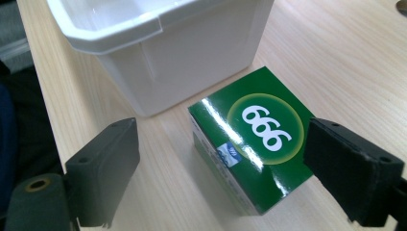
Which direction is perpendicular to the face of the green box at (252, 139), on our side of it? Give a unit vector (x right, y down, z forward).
[-0.02, -0.44, -0.90]

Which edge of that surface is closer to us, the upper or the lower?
Lower

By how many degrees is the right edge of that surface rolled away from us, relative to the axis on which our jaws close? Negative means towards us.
-2

